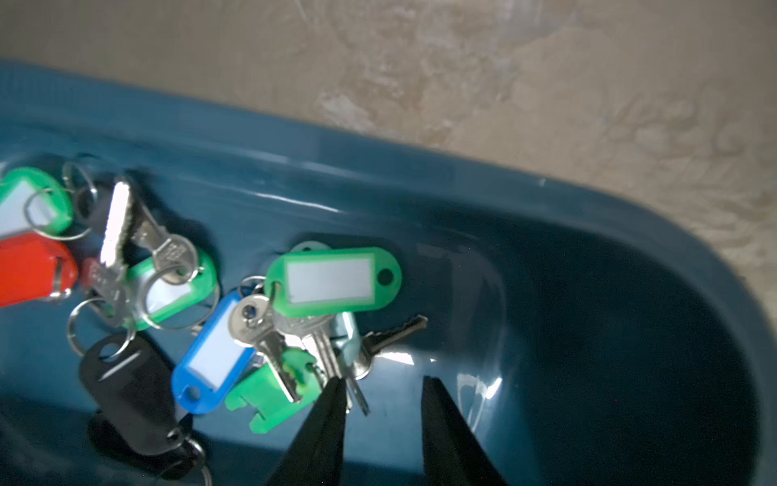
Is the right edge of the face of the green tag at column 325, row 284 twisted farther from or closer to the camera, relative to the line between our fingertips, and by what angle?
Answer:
Farther by 4 deg.
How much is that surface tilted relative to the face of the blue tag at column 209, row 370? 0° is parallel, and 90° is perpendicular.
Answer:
4 deg.
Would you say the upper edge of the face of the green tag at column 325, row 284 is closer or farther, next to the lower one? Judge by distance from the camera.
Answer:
Closer.
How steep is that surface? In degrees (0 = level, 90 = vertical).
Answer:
5 deg.
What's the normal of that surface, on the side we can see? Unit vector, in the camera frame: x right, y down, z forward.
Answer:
x=0.09, y=0.15, z=-0.98
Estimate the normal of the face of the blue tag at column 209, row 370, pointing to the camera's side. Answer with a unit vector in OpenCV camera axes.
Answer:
x=0.03, y=0.11, z=-0.99
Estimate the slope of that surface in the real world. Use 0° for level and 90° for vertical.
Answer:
6 deg.
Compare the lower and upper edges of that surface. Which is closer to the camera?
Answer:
Upper.
